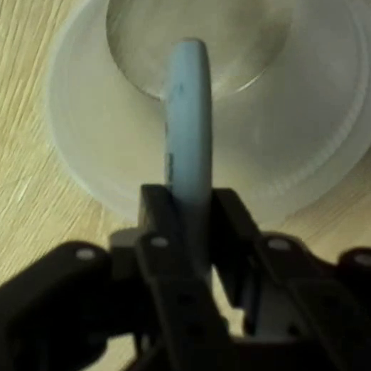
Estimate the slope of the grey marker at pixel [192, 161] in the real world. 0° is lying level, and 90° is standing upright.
44°.
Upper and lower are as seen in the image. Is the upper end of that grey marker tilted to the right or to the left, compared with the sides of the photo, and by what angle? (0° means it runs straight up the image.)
Left by 2°.
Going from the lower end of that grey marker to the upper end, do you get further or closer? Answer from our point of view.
Further.
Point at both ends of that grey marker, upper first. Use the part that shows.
[187, 39] and [196, 283]
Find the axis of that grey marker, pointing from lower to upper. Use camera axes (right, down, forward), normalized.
(-0.03, -0.99, 0.14)
